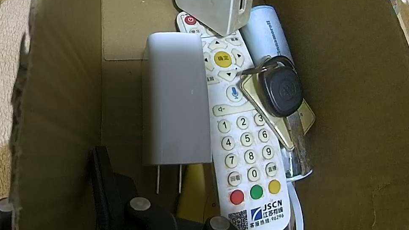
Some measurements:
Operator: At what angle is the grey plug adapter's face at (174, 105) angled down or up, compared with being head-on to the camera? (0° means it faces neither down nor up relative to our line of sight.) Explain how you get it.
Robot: Normal (right, down, forward): x=0.30, y=-0.19, z=-0.93
Result: up by 13 deg
